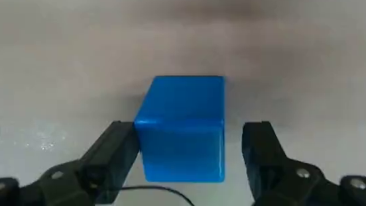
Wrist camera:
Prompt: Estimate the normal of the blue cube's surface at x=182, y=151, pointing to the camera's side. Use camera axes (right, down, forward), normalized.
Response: [-0.15, 0.57, -0.81]

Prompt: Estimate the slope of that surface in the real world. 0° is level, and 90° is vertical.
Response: 1°

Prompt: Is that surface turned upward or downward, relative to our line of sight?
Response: downward

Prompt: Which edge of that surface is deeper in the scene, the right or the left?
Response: the left edge

